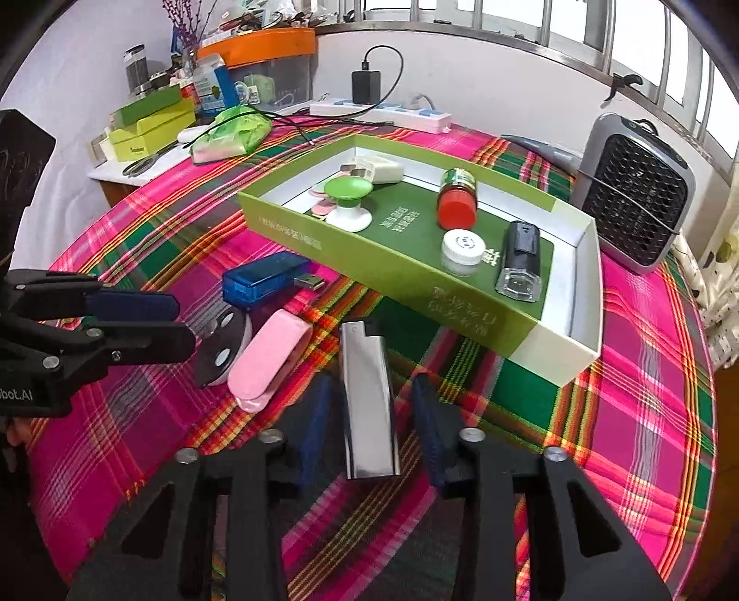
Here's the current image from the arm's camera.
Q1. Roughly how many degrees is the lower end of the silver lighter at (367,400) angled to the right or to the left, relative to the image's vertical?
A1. 4 degrees to the right

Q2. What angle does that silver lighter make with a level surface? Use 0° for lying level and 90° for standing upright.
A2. 3 degrees

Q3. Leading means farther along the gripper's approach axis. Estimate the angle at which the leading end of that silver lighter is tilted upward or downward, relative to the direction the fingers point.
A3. 40 degrees upward

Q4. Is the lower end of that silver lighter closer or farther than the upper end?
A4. closer

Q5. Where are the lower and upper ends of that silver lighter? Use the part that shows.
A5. (373,479) and (361,320)

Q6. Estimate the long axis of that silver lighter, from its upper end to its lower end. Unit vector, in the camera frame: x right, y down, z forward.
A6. x=0.07, y=0.79, z=-0.60

